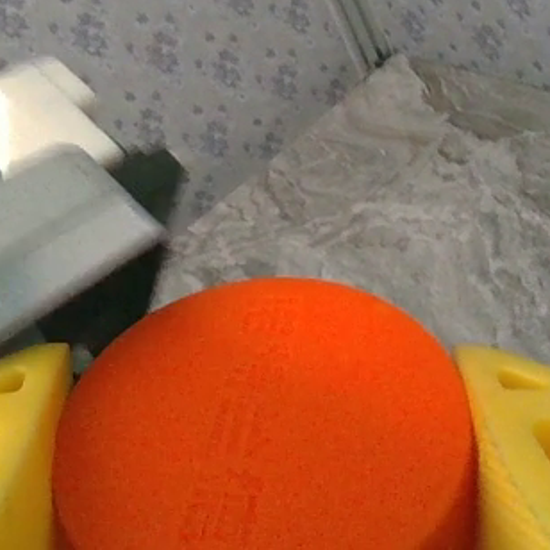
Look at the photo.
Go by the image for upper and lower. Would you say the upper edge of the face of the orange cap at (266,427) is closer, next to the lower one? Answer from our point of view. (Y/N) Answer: N
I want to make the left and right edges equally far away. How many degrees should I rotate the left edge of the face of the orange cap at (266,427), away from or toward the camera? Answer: Turn it 4° toward the camera.
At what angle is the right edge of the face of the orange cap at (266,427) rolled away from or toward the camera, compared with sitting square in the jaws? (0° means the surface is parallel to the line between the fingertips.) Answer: 3° toward.
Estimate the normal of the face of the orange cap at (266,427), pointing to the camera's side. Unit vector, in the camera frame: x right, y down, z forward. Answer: (-0.05, -0.71, -0.70)
